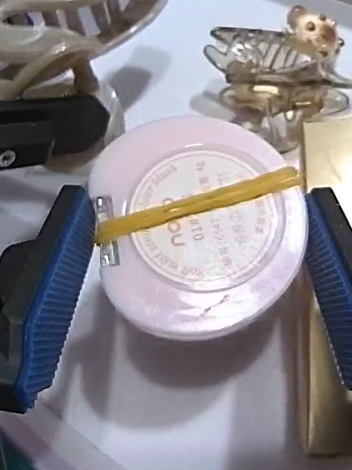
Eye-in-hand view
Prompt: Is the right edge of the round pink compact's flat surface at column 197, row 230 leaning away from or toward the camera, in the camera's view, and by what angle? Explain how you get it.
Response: Normal (right, down, forward): x=-0.10, y=-0.30, z=-0.95
Result: 4 degrees toward

